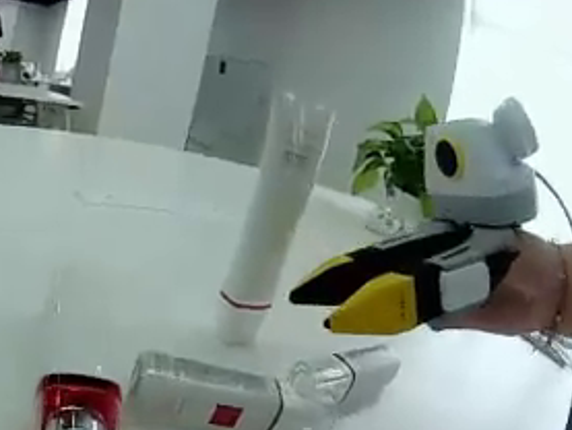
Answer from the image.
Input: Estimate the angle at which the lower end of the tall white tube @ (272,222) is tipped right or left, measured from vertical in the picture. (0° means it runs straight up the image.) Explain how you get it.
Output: Ends: lower (224,341); upper (308,99)
Result: Left by 19°.
